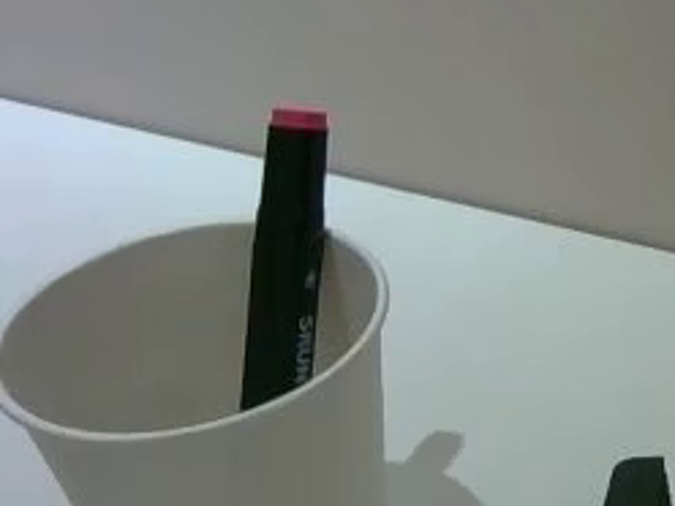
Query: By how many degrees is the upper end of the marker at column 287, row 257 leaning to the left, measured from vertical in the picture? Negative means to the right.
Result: -5
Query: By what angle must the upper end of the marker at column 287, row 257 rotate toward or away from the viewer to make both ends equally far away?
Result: turn it 6° away from the viewer
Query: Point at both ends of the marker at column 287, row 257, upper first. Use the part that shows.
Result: column 301, row 109 and column 274, row 408
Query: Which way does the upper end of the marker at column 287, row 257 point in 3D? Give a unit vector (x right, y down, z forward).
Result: (0.06, -0.99, -0.10)
